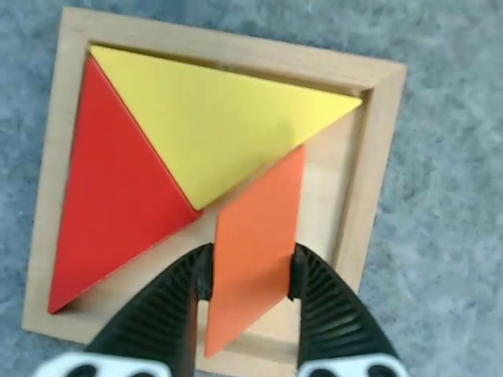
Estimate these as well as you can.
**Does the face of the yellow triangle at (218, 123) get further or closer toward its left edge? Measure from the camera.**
further

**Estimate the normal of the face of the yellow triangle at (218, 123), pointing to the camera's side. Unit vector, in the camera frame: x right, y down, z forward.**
(-0.07, 0.06, -1.00)

